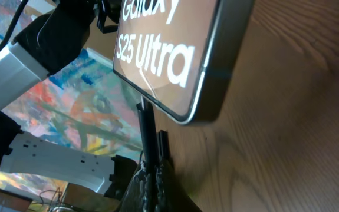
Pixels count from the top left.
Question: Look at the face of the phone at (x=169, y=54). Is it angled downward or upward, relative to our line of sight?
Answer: up

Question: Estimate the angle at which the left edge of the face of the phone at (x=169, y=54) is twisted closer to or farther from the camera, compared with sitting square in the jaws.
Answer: 63° farther

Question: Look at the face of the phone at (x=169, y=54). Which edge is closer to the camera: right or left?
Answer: right

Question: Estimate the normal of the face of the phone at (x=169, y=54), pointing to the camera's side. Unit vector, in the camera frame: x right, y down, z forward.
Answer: x=-0.84, y=-0.09, z=-0.53

